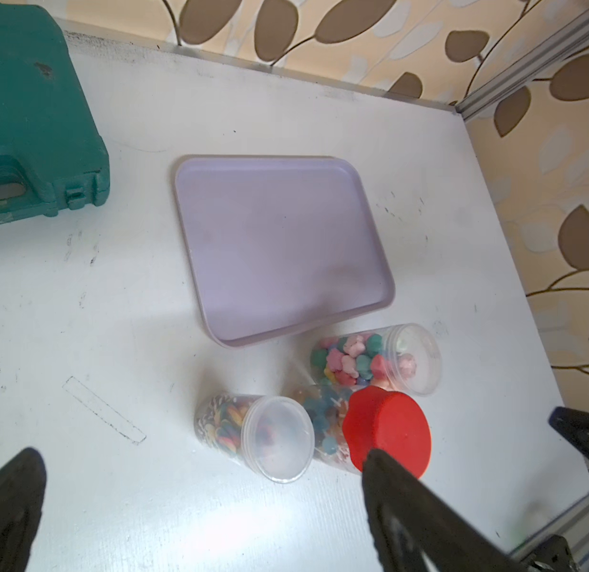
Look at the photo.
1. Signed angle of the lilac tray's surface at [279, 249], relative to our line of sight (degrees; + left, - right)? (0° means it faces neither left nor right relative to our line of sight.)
-36
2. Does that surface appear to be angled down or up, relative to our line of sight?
up
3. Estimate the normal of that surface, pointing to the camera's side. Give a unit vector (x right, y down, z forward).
[0.59, -0.25, -0.77]
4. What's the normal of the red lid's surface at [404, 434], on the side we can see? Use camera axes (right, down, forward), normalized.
[0.58, -0.24, -0.78]
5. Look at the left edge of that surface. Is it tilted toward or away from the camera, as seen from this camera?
toward
